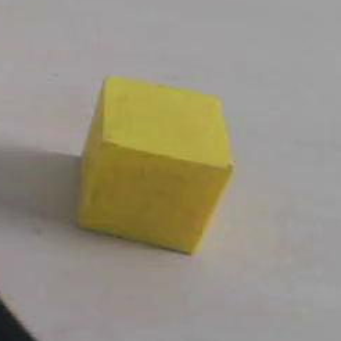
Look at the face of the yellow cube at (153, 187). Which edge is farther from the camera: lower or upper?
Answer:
the lower edge
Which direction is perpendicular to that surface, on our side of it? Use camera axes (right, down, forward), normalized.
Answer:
x=0.01, y=0.64, z=-0.77
